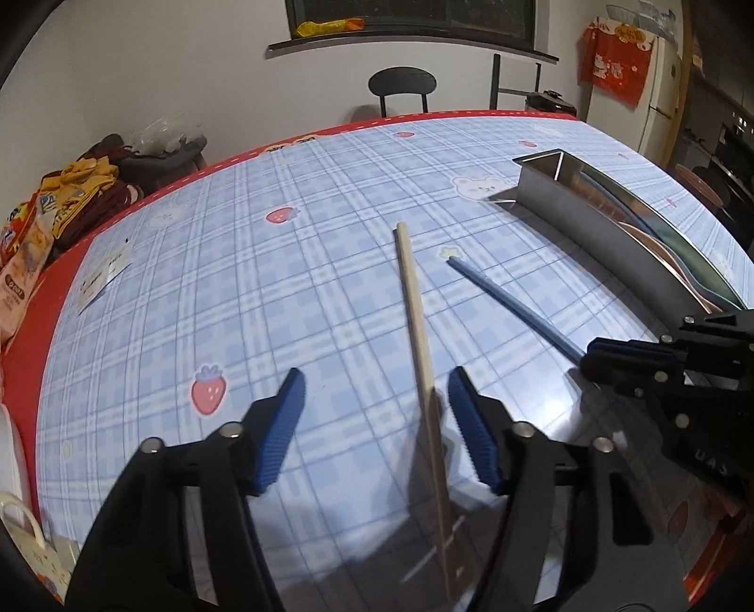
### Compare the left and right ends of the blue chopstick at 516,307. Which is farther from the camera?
the left end

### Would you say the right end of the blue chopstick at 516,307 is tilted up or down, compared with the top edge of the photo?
down

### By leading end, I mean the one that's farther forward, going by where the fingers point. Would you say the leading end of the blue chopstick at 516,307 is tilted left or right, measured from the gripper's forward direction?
left

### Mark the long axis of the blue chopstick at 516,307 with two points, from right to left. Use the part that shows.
581,360 and 448,257

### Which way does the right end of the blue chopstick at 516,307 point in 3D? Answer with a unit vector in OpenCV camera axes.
[0.64, 0.59, -0.50]

